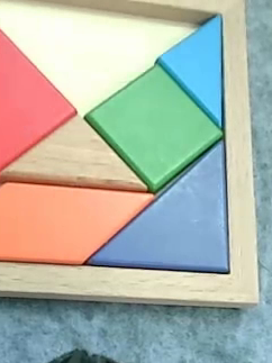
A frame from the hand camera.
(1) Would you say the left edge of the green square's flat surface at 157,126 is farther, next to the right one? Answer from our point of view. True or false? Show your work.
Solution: Normal (right, down, forward): x=0.20, y=-0.41, z=-0.89
Result: False.
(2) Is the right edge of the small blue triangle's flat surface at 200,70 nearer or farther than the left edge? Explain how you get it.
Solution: Normal (right, down, forward): x=0.24, y=-0.41, z=-0.88
Result: Farther.
